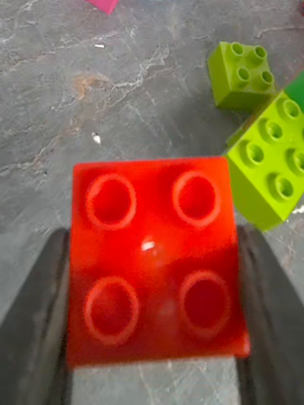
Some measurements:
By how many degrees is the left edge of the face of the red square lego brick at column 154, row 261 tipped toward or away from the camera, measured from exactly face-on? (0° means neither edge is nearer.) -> Toward the camera by 6 degrees
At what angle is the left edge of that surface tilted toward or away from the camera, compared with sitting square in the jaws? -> Toward the camera by 6 degrees
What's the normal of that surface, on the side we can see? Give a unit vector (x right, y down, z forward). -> (0.10, -0.09, -0.99)
